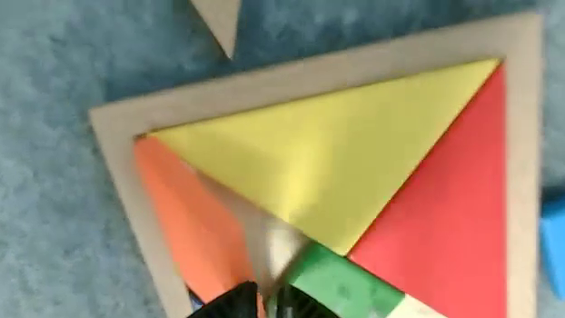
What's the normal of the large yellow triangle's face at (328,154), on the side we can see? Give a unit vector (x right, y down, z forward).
x=-0.02, y=0.23, z=-0.97
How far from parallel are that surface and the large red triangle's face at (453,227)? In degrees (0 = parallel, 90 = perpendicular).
1°.
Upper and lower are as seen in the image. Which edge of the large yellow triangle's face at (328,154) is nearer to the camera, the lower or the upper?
The upper edge.
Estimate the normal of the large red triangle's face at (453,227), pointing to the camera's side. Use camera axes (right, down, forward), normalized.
x=0.00, y=0.25, z=-0.97
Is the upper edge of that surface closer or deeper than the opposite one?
Closer.
